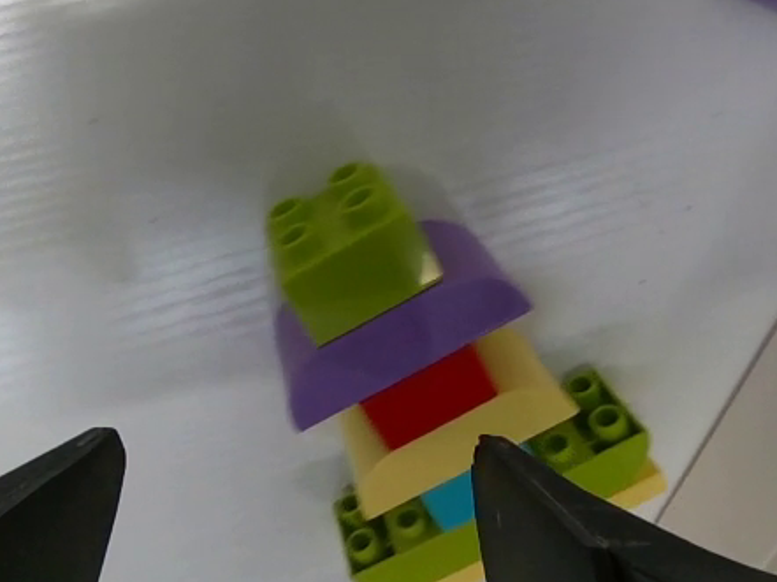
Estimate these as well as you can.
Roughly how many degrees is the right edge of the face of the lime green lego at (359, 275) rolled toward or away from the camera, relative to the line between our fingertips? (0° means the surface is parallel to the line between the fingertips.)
Away by 8°.
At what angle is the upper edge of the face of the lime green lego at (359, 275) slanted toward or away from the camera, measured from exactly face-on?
Toward by 24°.
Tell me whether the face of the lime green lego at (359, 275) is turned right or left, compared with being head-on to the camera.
Right.
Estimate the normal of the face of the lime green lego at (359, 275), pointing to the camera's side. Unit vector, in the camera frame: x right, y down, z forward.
(0.22, 0.42, -0.88)
